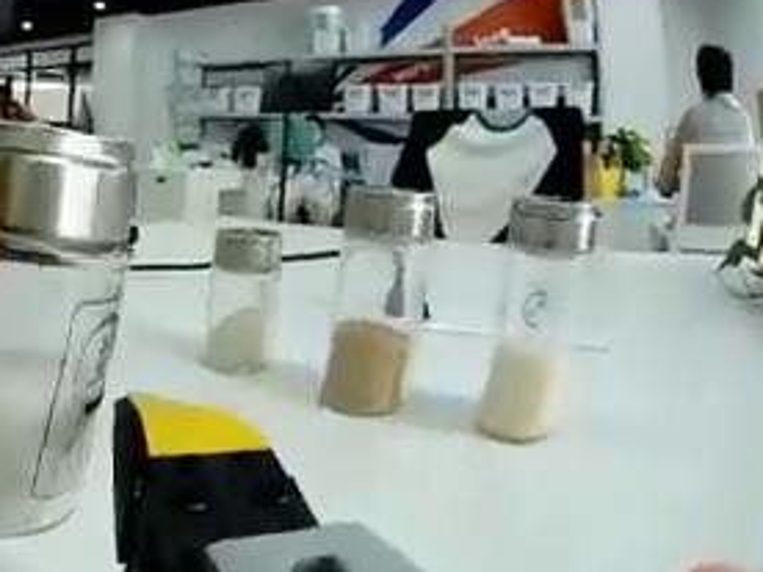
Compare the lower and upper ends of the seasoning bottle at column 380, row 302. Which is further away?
The lower end.

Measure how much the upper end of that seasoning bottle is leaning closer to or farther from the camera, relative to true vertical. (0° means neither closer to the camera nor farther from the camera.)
Farther from the camera by 2°.

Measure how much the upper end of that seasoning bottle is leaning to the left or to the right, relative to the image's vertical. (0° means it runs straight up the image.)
To the right by 7°.

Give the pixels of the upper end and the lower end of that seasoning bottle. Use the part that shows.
column 390, row 189 and column 360, row 415

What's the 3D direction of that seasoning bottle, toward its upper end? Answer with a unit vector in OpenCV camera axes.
[0.09, -0.98, -0.17]

